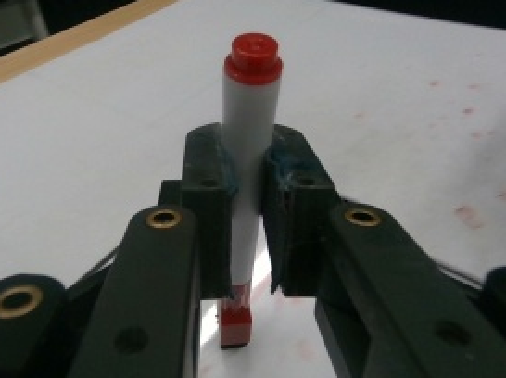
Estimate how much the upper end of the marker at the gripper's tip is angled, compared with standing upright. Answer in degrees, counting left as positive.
-3

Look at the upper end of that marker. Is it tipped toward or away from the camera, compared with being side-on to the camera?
toward

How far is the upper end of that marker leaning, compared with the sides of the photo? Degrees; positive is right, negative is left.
3

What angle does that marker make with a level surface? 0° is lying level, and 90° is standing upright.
79 degrees

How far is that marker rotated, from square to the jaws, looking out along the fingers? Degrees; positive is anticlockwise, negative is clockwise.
-1

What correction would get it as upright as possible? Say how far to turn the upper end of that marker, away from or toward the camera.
turn it 11 degrees toward the camera

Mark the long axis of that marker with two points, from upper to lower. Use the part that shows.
<255, 33> and <236, 348>

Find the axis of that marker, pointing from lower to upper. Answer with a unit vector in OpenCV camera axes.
x=0.06, y=-0.85, z=-0.53

